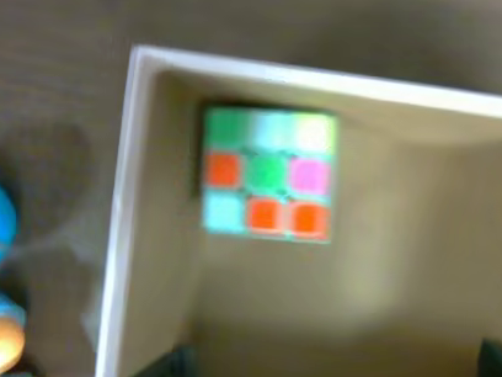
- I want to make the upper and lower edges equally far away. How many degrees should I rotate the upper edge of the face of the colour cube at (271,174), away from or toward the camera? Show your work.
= Normal (right, down, forward): x=-0.17, y=-0.01, z=-0.98
Result: turn it toward the camera by 3 degrees
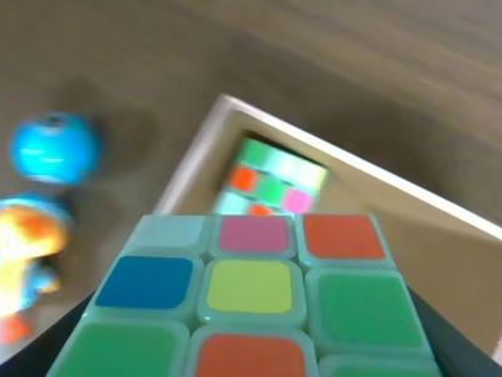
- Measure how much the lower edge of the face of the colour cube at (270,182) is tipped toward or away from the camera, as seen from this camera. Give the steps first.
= Normal (right, down, forward): x=-0.11, y=-0.12, z=-0.99
Result: toward by 8 degrees
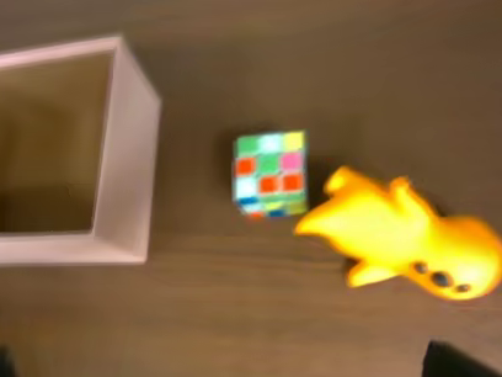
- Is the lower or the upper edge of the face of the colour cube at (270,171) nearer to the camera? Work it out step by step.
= Normal (right, down, forward): x=-0.17, y=-0.35, z=-0.92
Result: lower
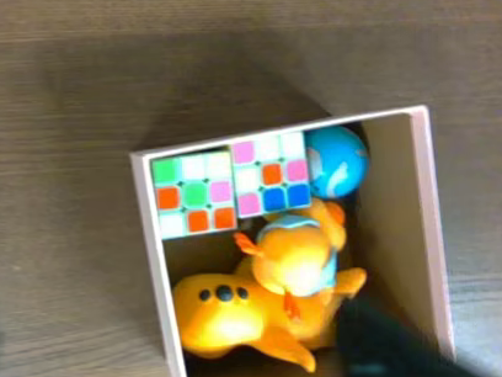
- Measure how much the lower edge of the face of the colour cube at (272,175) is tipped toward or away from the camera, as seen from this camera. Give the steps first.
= Normal (right, down, forward): x=0.33, y=0.06, z=-0.94
Result: away by 2 degrees
